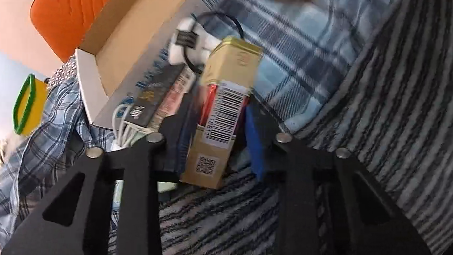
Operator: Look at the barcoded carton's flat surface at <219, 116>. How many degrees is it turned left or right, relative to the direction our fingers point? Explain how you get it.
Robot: Normal (right, down, forward): x=0.18, y=0.20, z=-0.96
Fingers: x=-0.06, y=-0.61, z=0.79
Result: right by 7°
